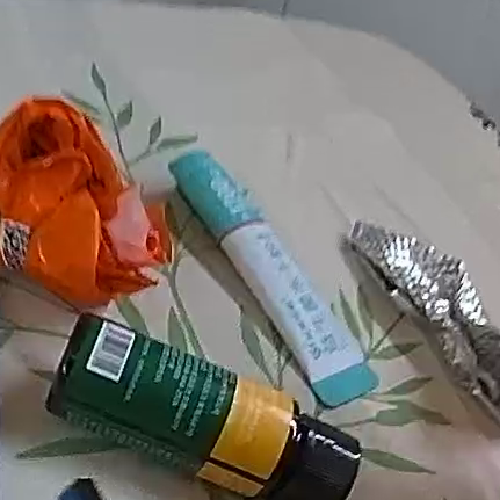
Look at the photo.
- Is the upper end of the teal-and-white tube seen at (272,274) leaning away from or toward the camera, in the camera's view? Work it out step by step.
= Ends: upper (180,151); lower (355,402)
Axis, lower to upper (right, down, forward): (-0.56, -0.75, 0.35)
Result: away
